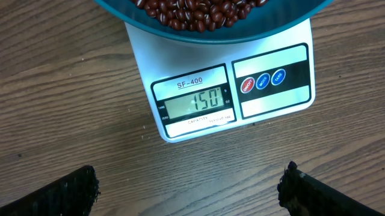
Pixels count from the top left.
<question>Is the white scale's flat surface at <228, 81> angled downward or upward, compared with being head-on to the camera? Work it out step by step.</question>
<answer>Normal (right, down, forward): [0.05, 0.29, -0.96]
Result: downward</answer>
